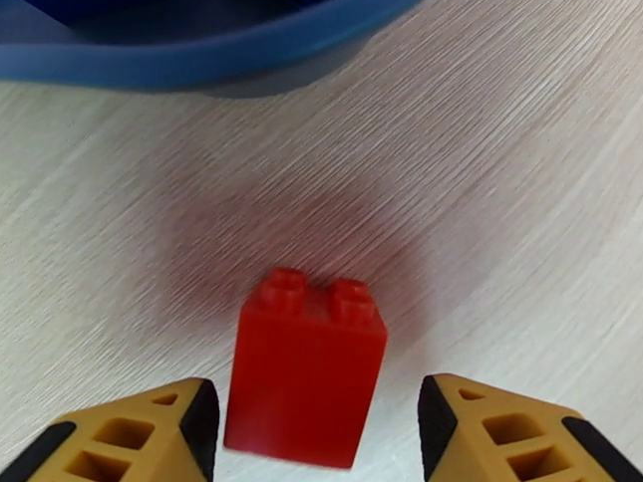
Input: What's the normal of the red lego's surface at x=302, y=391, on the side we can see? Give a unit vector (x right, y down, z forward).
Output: (-0.02, 0.13, -0.99)
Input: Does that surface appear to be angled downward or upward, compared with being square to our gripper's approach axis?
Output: up
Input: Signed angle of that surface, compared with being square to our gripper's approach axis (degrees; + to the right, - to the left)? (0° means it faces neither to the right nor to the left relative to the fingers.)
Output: -2
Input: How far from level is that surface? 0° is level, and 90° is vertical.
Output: 1 deg
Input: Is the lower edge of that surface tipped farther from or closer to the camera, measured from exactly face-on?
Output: farther
